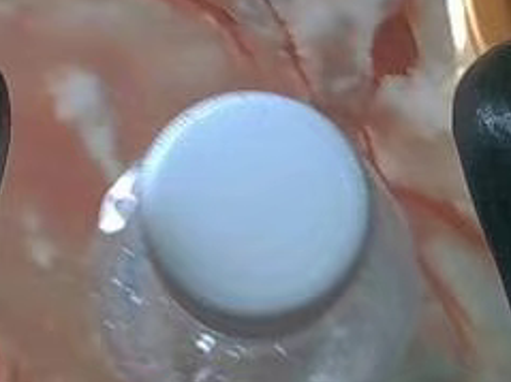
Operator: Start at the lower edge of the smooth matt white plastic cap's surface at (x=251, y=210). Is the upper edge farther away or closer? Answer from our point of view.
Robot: Farther away.
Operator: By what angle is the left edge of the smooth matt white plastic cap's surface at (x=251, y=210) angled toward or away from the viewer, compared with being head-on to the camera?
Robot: Toward the viewer by 1 deg.
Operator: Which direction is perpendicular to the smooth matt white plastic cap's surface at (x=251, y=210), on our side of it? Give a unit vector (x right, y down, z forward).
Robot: [0.03, -0.28, -0.96]
